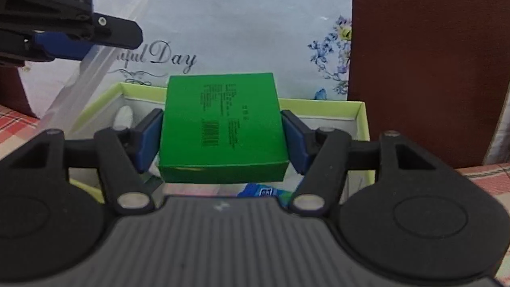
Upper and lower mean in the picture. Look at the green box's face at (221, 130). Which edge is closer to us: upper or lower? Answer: Lower
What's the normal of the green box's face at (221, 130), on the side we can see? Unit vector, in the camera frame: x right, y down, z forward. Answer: (0.05, -0.48, -0.87)
